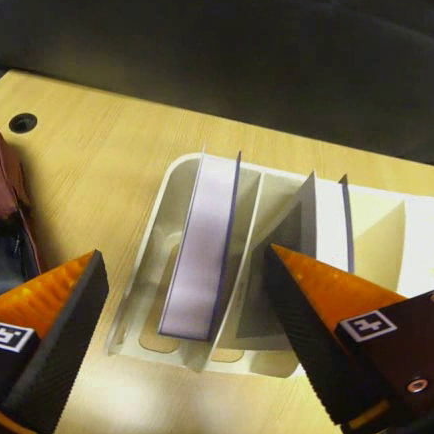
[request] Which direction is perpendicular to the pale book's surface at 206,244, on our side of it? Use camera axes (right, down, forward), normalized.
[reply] (0.16, -0.39, -0.91)
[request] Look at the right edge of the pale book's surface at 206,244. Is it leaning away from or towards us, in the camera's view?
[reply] away
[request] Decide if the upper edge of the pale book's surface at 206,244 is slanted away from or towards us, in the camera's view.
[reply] away
